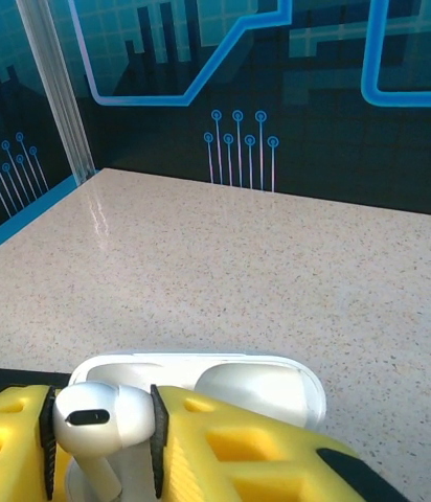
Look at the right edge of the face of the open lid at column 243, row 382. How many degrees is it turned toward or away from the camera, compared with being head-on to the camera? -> 7° away
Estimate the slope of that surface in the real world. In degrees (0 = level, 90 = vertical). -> 50°
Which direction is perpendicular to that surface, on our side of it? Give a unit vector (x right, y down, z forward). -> [0.07, -0.05, -1.00]
